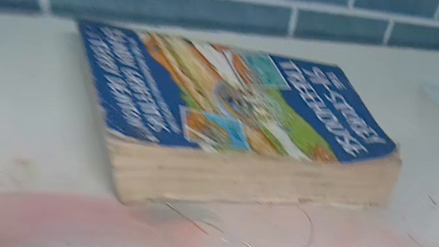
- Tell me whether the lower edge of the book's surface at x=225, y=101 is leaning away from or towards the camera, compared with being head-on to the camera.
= Towards the camera.
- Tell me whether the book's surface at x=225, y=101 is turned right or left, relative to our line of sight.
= Right.
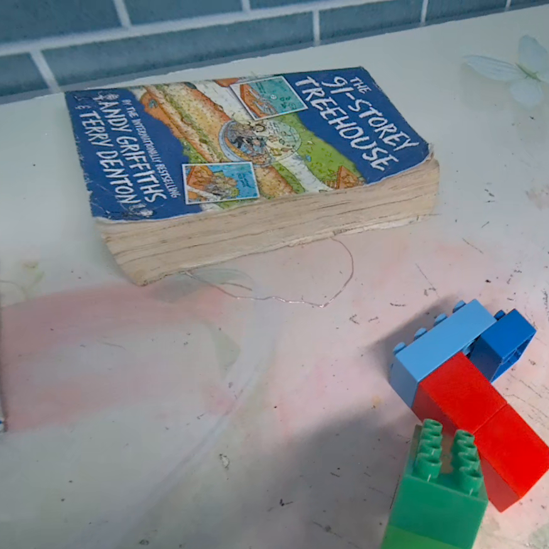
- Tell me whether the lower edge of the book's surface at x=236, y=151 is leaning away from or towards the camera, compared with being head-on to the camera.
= Towards the camera.
